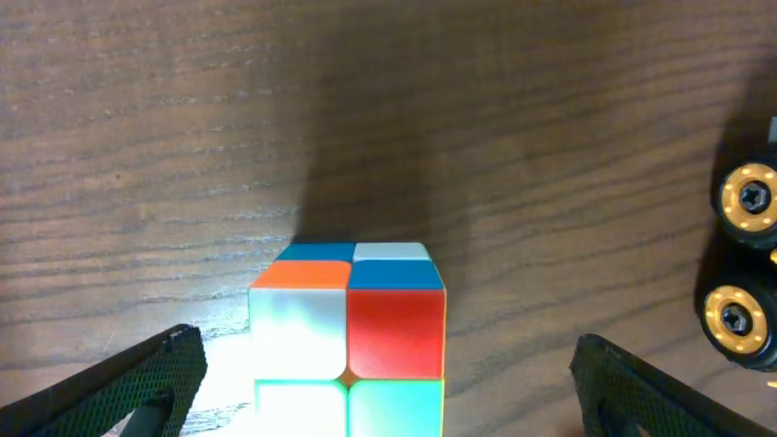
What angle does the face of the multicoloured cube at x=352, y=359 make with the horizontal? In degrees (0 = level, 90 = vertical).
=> 1°
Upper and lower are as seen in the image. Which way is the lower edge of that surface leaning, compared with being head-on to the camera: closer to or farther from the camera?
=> farther from the camera
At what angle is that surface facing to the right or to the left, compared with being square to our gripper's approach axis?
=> 1° to the right
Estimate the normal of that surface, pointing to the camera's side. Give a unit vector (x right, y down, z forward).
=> [0.01, 0.14, -0.99]
